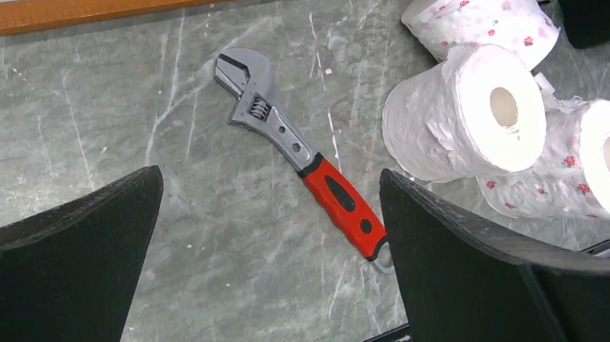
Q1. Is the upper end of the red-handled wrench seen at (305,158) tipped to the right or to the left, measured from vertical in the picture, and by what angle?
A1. Left by 39°

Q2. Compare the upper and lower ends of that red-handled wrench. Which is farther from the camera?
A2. Lower

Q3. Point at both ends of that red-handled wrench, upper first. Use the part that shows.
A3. (219,54) and (395,269)

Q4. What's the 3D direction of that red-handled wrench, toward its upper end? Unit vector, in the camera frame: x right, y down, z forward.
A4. (-0.62, -0.75, -0.23)

